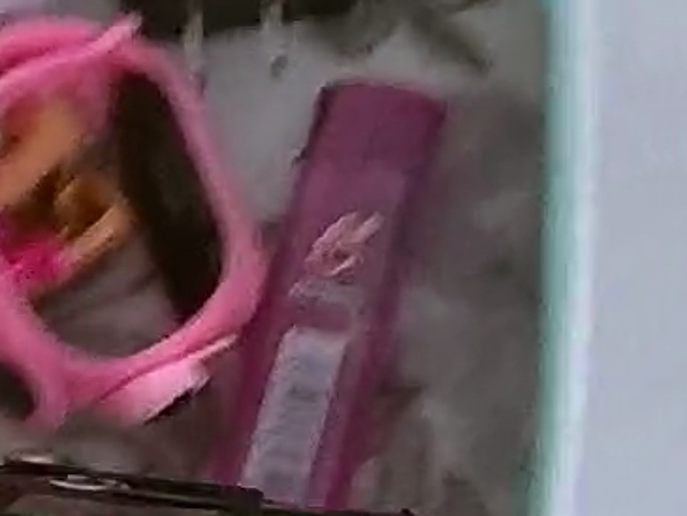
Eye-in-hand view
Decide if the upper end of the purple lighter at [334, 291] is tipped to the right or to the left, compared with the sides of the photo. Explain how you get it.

Ends: upper [388, 80]; lower [275, 500]
Result: right

